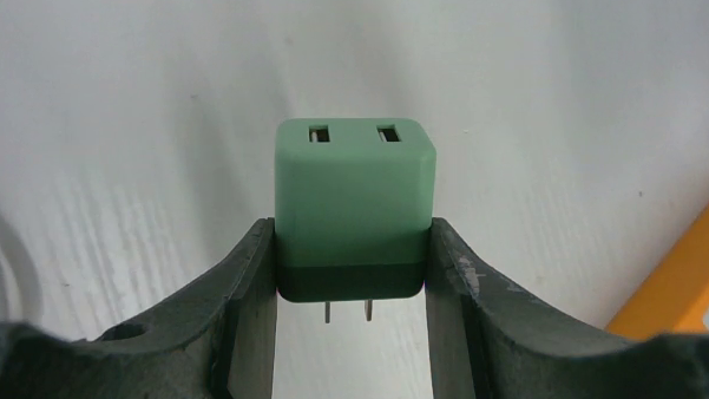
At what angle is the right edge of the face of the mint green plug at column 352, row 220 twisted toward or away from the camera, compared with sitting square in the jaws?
5° away.
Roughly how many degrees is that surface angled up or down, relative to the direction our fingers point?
32° up.
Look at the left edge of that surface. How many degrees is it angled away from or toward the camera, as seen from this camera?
4° toward.
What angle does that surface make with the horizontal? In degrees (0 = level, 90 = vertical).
22°.
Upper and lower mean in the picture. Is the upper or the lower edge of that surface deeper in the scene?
Lower.
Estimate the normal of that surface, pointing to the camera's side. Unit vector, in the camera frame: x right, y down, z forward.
x=0.08, y=0.37, z=-0.92
